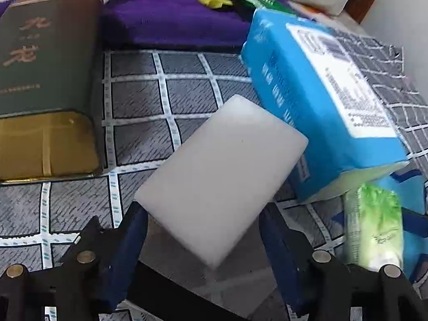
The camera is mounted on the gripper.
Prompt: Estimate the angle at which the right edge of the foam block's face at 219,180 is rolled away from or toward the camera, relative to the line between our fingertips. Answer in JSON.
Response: {"direction": "away", "degrees": 1}

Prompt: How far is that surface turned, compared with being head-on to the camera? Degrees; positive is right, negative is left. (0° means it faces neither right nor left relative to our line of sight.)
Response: 6

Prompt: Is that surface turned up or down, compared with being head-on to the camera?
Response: Up

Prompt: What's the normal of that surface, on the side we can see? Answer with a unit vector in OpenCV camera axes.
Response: x=0.07, y=-0.43, z=-0.90

